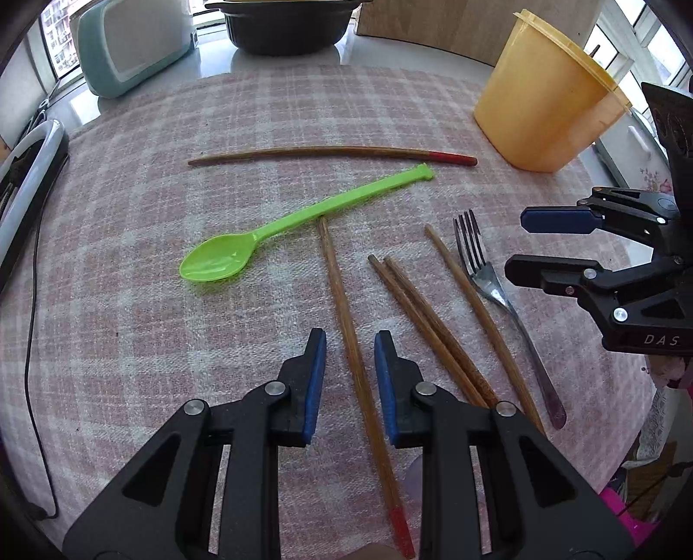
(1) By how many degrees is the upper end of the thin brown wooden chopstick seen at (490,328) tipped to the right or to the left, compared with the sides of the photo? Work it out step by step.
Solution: Ends: upper (426,224); lower (540,436)
Result: To the left by 28 degrees
